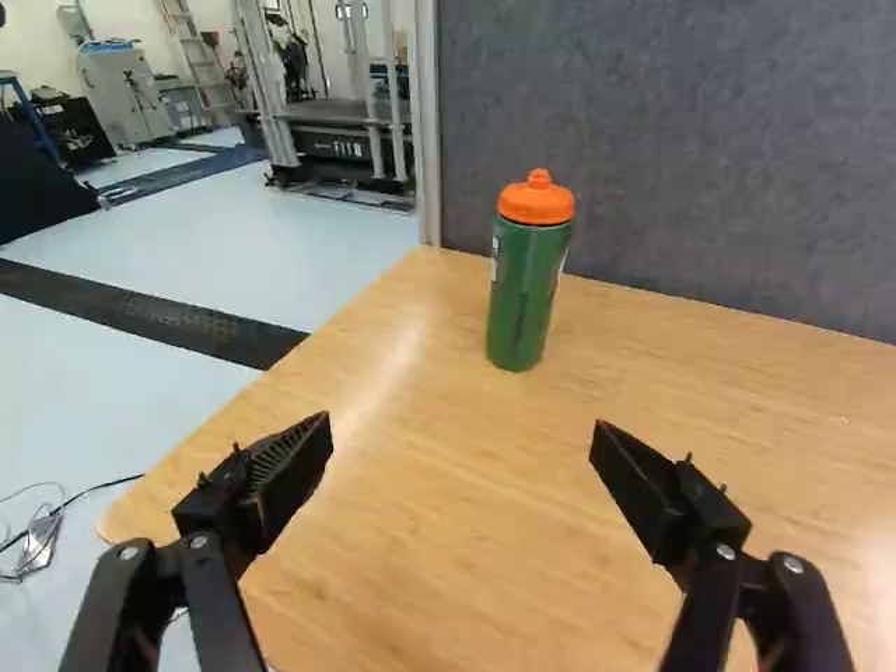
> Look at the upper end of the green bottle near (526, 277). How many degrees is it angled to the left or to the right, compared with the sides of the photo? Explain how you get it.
Ends: upper (542, 169); lower (511, 370)
Result: 9° right
